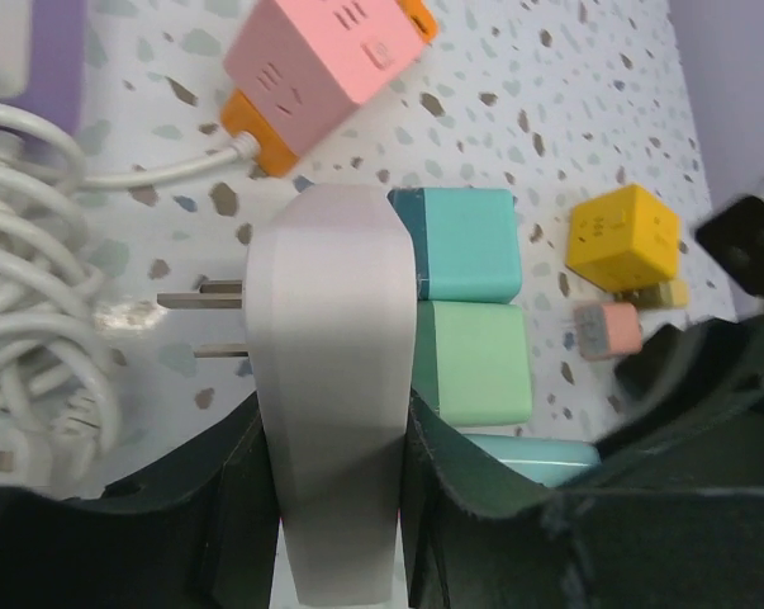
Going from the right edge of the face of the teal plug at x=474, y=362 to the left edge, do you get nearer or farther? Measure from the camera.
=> nearer
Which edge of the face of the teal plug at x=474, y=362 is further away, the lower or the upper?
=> upper
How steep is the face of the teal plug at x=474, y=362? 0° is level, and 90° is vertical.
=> 25°
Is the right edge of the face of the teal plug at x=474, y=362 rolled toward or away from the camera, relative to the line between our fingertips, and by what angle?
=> away by 6°
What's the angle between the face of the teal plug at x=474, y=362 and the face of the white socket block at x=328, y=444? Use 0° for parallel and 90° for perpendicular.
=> 52°
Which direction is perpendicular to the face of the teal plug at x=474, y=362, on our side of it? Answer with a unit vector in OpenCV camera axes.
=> (0.14, -0.31, -0.94)
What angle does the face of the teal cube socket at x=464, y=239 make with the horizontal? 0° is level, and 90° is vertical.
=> 29°
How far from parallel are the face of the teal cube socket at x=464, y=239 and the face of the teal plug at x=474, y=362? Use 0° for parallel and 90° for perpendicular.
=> 4°
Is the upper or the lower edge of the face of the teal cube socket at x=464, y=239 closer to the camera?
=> lower
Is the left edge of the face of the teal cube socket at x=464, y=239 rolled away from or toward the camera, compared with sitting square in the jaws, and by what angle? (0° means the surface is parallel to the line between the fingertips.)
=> toward by 1°
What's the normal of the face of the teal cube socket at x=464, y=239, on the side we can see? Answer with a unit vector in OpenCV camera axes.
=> (0.07, -0.31, -0.95)
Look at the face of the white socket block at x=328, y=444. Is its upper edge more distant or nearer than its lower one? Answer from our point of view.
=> nearer
